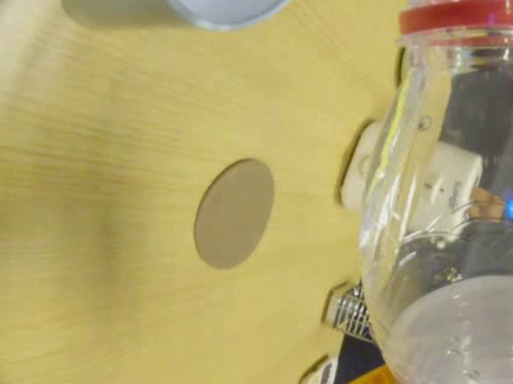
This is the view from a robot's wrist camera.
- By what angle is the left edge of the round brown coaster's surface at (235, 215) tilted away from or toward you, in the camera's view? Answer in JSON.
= {"direction": "toward", "degrees": 48}
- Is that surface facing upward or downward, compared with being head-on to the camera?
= down
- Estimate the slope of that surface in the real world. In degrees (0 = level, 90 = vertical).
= 3 deg
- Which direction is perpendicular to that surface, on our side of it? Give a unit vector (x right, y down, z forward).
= x=0.76, y=0.21, z=-0.62
